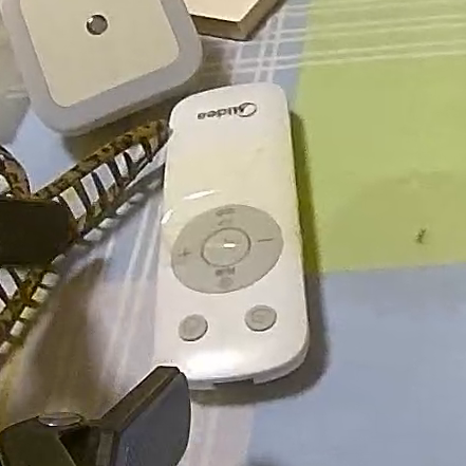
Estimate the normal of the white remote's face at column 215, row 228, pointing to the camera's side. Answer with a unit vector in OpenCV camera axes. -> (-0.23, -0.65, -0.72)
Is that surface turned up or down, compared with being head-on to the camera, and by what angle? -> 42 deg up
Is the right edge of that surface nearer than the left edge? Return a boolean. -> True
